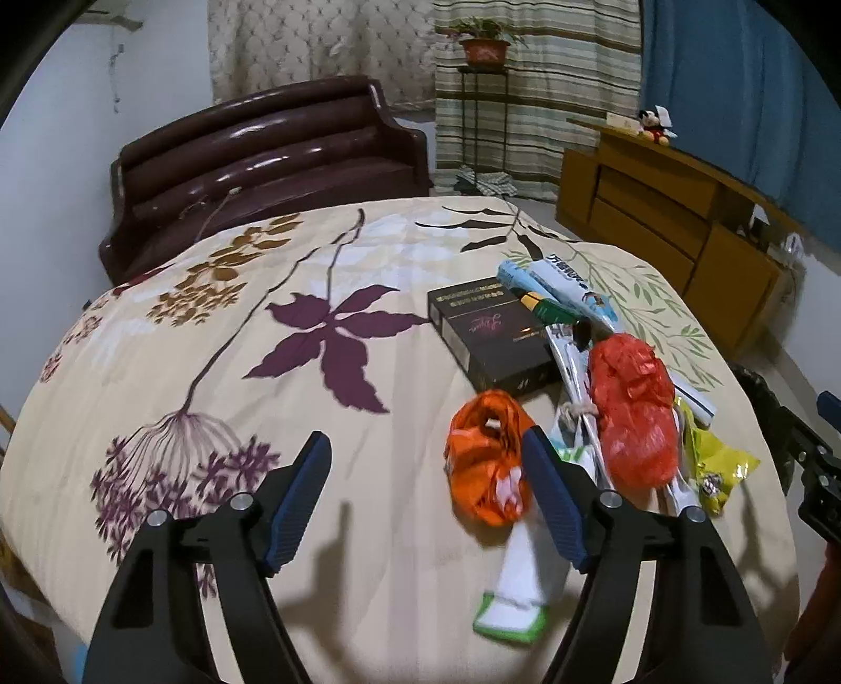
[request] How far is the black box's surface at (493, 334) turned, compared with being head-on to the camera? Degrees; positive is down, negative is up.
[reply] -48
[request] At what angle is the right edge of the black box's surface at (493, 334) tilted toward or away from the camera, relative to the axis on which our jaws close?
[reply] 2° toward
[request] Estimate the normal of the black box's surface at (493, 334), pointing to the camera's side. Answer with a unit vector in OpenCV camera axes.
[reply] x=-0.03, y=-0.72, z=-0.69
